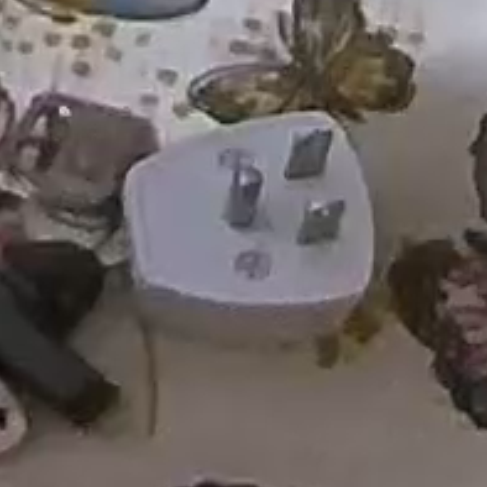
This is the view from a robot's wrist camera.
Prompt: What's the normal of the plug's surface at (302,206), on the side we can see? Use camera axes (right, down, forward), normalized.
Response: [0.10, -0.08, -0.99]

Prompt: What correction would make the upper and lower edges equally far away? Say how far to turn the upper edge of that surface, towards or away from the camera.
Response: Turn it towards the camera by 6 degrees

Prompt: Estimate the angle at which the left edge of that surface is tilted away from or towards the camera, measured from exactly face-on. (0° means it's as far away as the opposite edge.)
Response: Towards by 8 degrees

